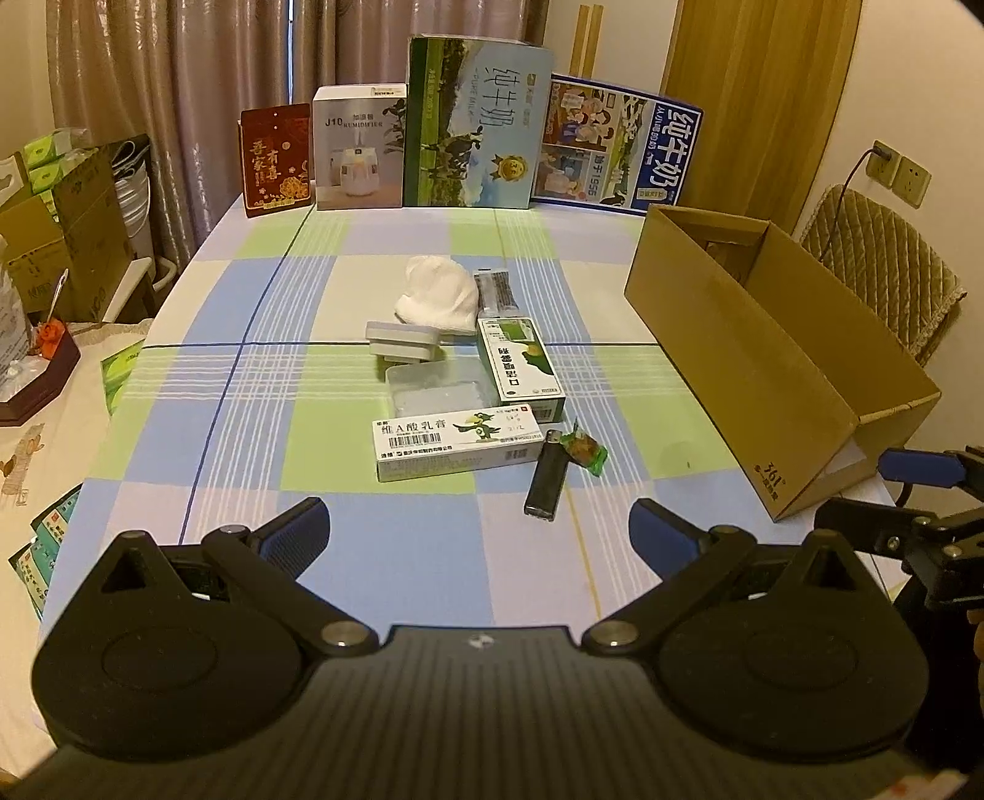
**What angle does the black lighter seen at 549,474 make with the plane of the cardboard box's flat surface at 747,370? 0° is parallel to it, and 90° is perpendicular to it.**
30 degrees

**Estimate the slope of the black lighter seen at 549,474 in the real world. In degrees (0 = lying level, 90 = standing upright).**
1 degree

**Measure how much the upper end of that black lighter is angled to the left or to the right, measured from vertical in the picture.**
To the right by 14 degrees

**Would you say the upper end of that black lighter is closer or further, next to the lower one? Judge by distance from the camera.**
Further

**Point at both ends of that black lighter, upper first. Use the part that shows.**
559,430 and 538,518

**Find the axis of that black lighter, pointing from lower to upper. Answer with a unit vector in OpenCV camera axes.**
x=0.27, y=-0.69, z=0.67

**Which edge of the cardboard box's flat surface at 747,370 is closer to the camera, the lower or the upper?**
The upper edge

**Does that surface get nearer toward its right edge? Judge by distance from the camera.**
Yep

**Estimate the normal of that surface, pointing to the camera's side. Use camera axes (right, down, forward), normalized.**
x=-0.97, y=0.13, z=-0.22

